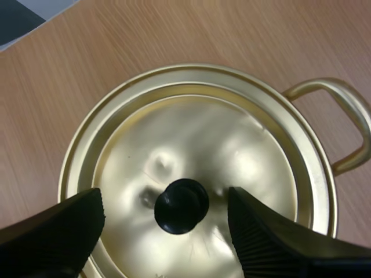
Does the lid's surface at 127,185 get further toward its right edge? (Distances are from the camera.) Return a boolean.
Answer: false
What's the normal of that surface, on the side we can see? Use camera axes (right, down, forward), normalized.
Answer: (-0.19, -0.05, -0.98)
